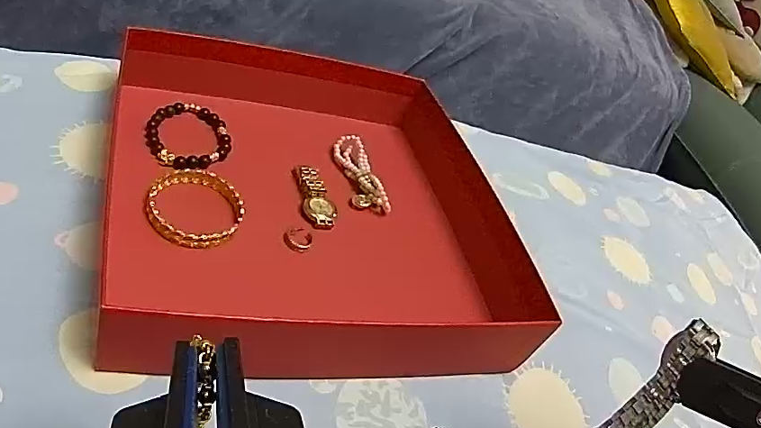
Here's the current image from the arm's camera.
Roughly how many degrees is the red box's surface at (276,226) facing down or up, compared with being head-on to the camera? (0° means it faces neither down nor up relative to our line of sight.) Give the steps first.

Normal (right, down, forward): [0.41, -0.69, -0.60]
Result: 45 degrees up

